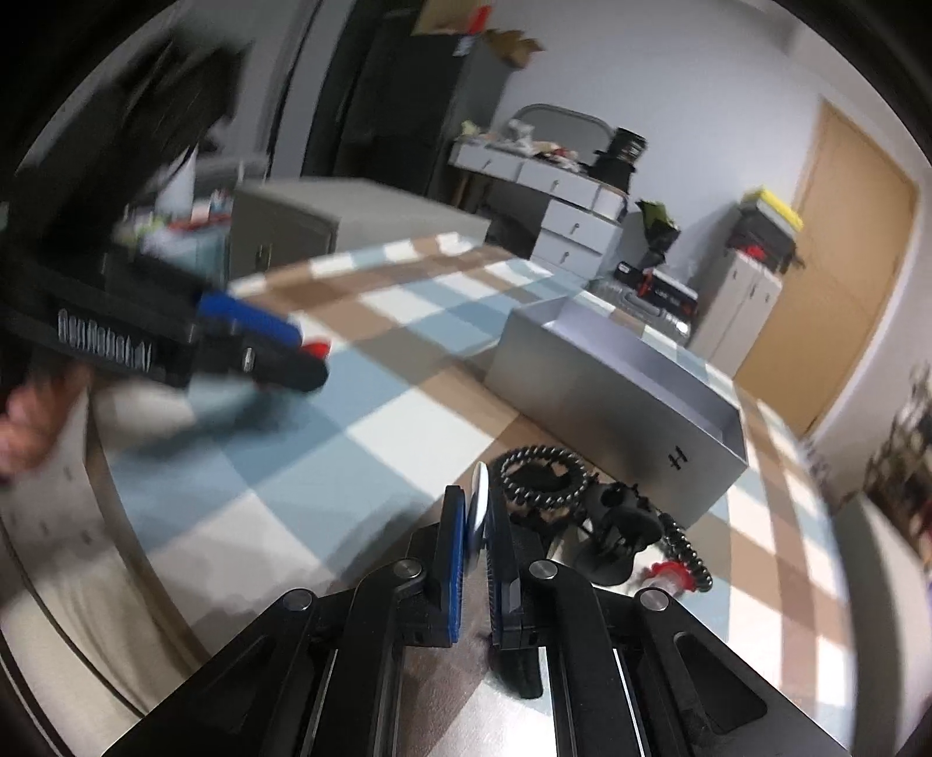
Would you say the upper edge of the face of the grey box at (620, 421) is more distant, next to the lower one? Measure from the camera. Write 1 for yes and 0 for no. 0
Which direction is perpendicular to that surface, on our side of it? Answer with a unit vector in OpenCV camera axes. (-0.58, 0.29, -0.76)
